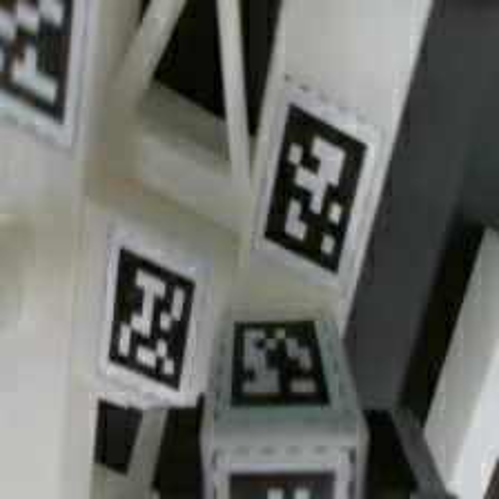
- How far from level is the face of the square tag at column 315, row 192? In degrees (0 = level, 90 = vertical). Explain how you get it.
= Normal (right, down, forward): (-0.08, 0.36, -0.93)
Up: (-0.03, 0.37, -0.93)
Result: 3°.
